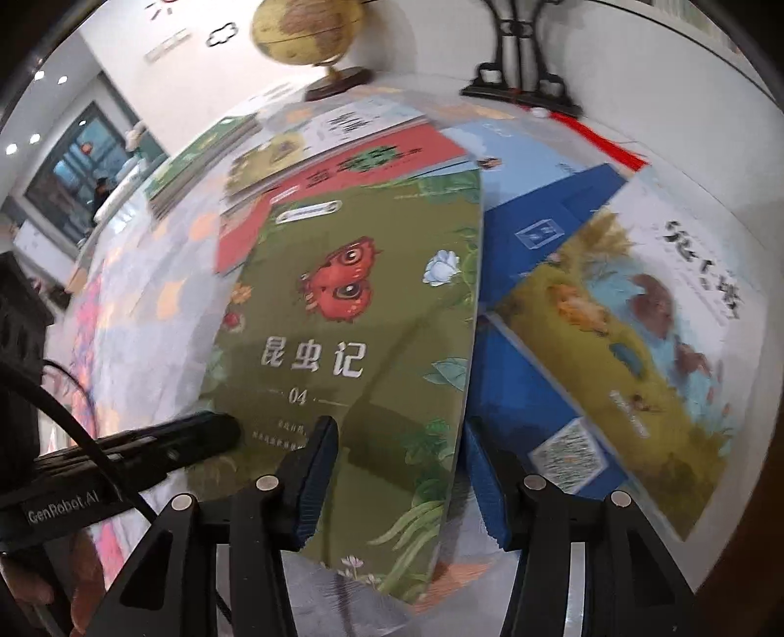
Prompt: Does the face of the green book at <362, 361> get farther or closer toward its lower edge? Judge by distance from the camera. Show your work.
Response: Normal (right, down, forward): (-0.33, -0.41, -0.85)
Result: closer

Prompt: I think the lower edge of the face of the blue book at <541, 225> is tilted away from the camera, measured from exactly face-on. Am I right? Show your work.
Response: Normal (right, down, forward): (-0.24, -0.48, -0.85)
Result: no

